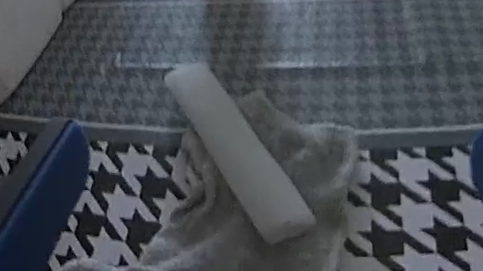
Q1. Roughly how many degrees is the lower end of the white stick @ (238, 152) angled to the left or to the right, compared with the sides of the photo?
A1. Right by 32 degrees

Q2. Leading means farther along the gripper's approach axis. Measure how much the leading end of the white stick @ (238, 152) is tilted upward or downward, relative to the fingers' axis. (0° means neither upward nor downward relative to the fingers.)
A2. Up by 17 degrees

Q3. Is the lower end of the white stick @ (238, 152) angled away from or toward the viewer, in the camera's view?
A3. Toward

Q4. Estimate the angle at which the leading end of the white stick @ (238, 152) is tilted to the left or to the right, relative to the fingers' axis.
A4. Left by 29 degrees

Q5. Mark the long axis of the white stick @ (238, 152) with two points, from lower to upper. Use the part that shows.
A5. (295, 238) and (184, 63)

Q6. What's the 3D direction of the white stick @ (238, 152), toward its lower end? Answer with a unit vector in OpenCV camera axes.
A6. x=0.42, y=0.66, z=-0.62

